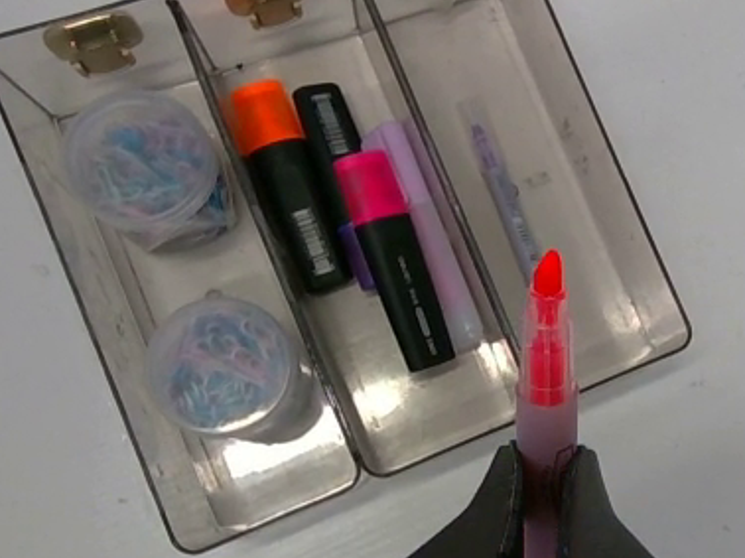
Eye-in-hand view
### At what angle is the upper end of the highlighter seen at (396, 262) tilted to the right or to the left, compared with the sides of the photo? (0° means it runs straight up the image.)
left by 20 degrees

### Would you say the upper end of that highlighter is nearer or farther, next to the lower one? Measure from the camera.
farther

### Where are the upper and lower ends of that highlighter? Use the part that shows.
(357, 154) and (433, 365)

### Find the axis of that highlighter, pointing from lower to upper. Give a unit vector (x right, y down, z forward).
x=-0.32, y=-0.94, z=0.14

